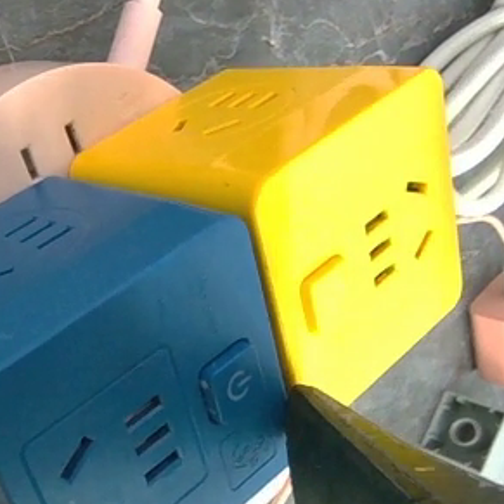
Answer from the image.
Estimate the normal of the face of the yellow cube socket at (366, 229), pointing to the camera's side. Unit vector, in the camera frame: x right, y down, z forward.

(0.73, 0.17, -0.67)

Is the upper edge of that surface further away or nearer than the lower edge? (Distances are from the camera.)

Nearer.

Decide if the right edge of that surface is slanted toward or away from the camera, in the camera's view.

Away.

